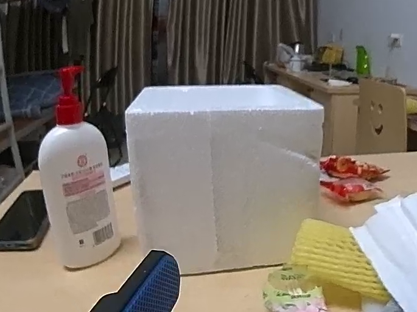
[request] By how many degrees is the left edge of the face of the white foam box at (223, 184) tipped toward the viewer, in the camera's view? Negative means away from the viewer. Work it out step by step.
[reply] Normal (right, down, forward): [0.07, 0.30, -0.95]
Result: 7
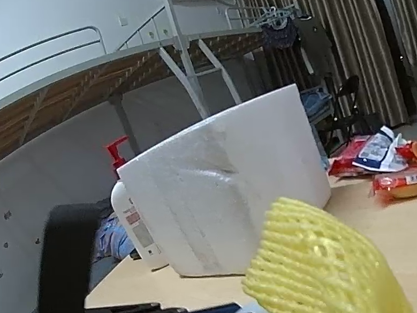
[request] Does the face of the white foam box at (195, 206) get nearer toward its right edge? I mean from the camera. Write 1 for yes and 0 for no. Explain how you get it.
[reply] Normal (right, down, forward): [-0.60, 0.38, -0.71]
Result: 1
